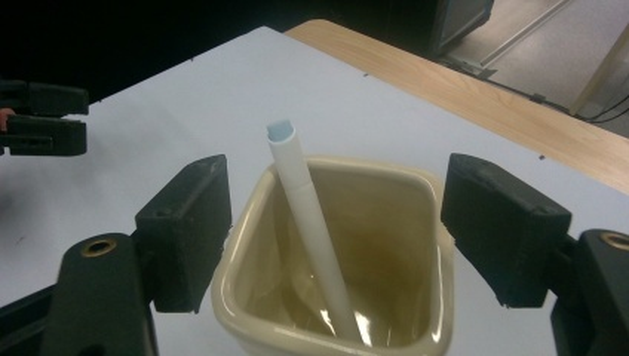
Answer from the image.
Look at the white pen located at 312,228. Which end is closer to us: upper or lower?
upper
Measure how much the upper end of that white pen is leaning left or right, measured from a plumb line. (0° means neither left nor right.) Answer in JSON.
{"direction": "left", "degrees": 12}
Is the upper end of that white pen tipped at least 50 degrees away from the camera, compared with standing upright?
no
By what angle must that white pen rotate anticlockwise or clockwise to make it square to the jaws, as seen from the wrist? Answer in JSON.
{"turn": "clockwise", "degrees": 17}
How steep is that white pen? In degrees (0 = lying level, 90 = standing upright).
55 degrees
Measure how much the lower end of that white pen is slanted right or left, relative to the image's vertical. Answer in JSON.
{"direction": "right", "degrees": 19}
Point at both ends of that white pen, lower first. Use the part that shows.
352,345 and 277,121
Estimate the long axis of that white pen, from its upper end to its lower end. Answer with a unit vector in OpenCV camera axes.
x=0.29, y=0.91, z=0.28
